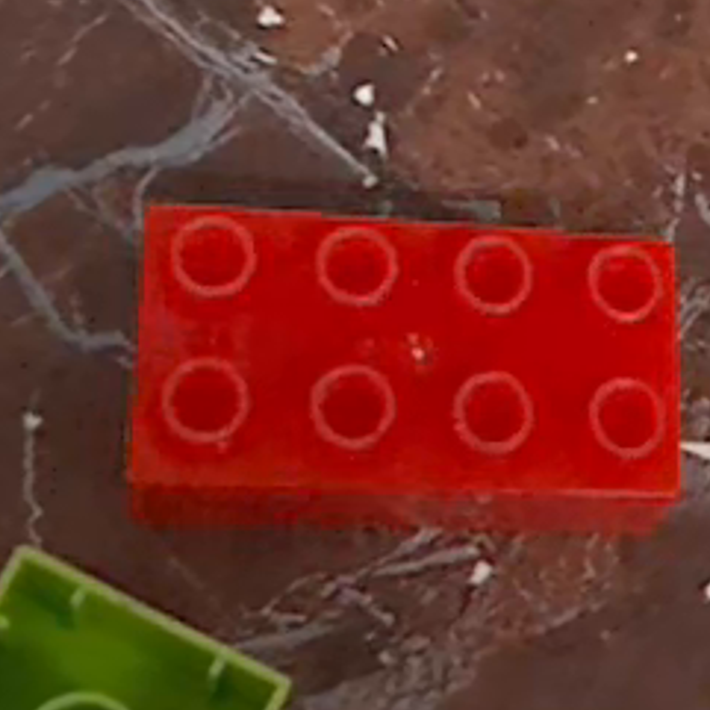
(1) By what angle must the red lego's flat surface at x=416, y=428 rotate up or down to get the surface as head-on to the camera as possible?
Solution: turn it 19 degrees down
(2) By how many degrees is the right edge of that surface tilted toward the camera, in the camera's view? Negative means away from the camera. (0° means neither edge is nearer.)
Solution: -6
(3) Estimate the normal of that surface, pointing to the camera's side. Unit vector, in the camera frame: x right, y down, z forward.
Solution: [0.08, -0.36, -0.93]
